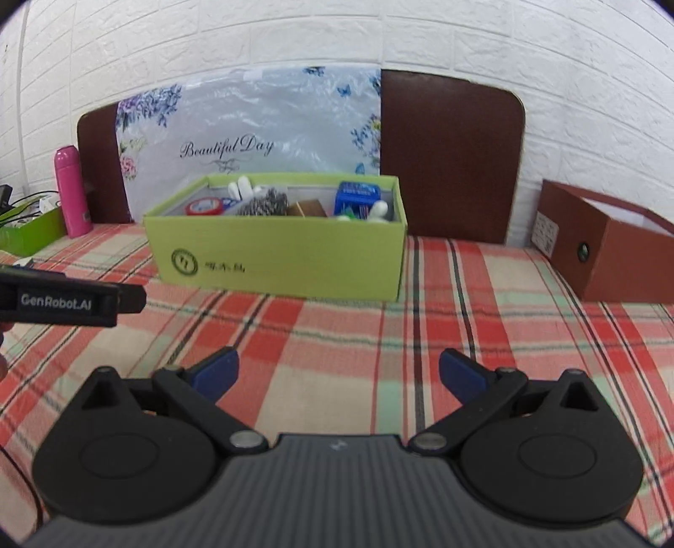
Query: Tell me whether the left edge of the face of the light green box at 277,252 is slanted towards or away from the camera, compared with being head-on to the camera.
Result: Away.
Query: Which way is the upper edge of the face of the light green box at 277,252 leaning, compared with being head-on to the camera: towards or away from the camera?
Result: Towards.
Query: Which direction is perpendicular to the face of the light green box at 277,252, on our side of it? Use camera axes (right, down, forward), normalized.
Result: [-0.13, 0.56, -0.82]
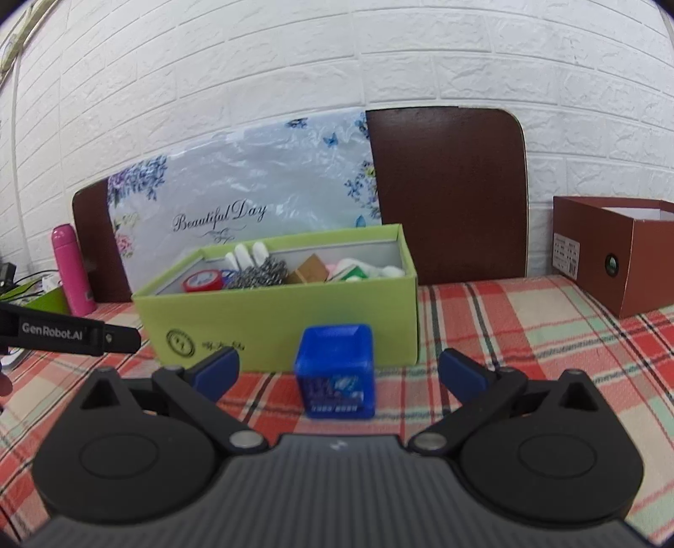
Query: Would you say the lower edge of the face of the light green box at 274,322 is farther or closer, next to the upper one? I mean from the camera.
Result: Farther.
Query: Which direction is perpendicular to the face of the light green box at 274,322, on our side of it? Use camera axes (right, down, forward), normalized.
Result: [-0.11, 0.41, -0.90]
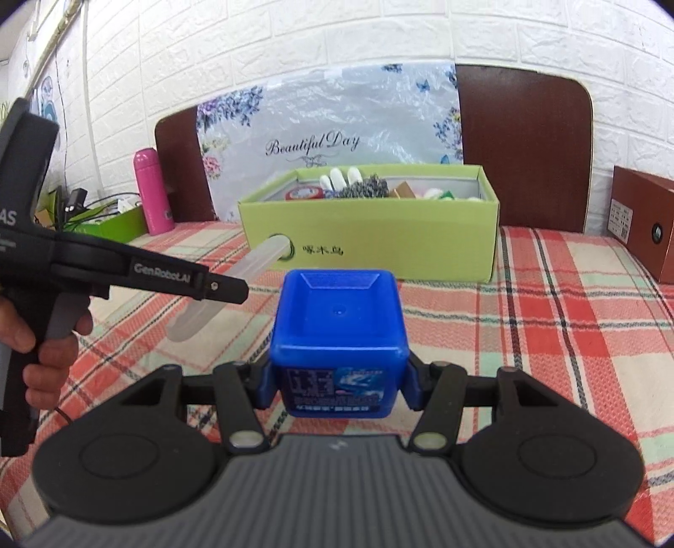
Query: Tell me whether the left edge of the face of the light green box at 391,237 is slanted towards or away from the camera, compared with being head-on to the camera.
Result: Away.
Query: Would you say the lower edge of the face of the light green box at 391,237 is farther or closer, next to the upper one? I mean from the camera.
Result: Farther.
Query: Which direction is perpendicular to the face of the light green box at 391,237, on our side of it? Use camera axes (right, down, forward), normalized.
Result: [-0.31, 0.54, -0.78]
